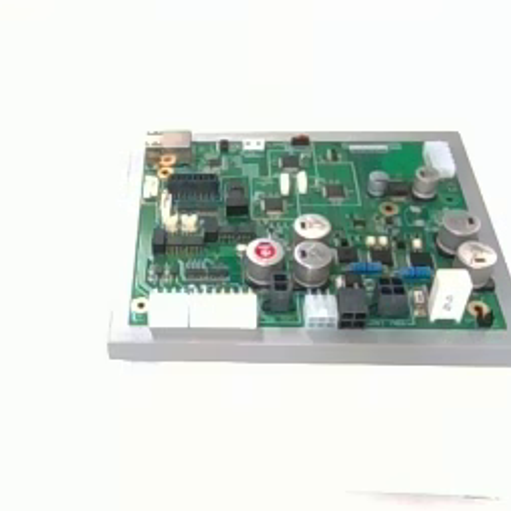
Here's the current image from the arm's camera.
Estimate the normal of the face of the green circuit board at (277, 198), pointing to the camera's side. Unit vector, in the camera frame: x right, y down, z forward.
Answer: (0.04, -0.71, -0.71)
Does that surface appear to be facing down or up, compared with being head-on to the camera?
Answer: Up
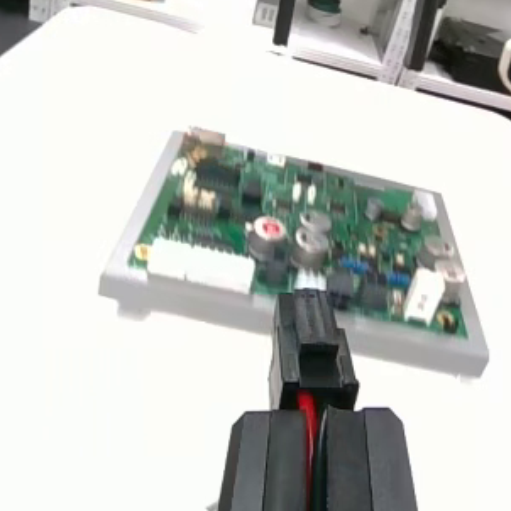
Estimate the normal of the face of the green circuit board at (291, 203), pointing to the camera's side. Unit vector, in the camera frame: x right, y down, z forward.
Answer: (0.22, -0.78, -0.59)
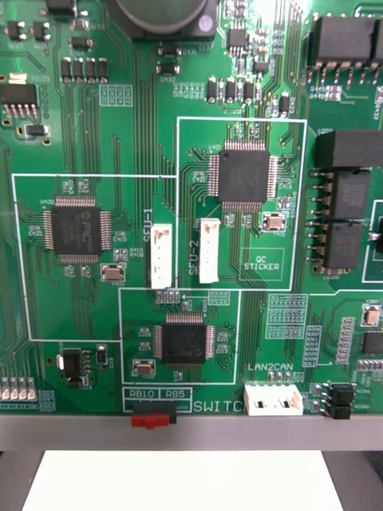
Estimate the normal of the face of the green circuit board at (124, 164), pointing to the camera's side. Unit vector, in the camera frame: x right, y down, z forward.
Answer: (0.03, 0.23, -0.97)
